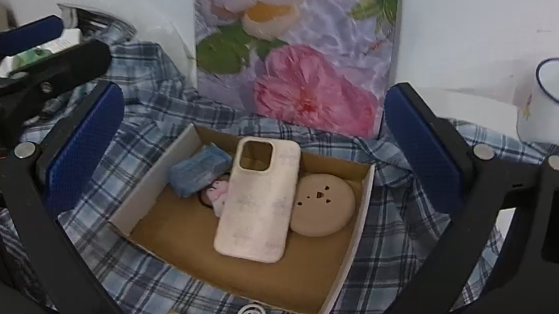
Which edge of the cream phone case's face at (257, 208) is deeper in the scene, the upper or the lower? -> upper
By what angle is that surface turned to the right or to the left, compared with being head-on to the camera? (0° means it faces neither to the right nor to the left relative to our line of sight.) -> left by 9°
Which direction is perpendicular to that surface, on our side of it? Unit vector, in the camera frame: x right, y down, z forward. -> x=-0.09, y=-0.31, z=-0.95
